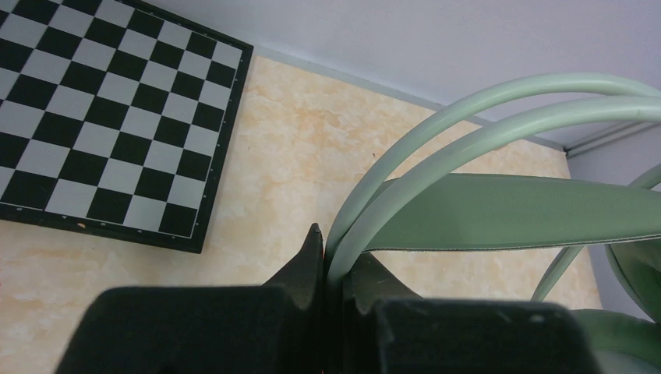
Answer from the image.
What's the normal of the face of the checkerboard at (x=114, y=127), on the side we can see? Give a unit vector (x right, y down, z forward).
x=0.41, y=-0.30, z=-0.86
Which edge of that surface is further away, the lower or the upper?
Upper.
